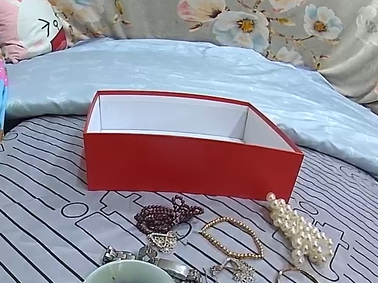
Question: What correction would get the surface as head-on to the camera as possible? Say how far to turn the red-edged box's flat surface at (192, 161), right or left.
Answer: turn it 10° left

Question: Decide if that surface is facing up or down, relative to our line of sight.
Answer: down

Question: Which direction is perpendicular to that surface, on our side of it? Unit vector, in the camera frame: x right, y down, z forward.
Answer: [0.15, 0.43, -0.89]

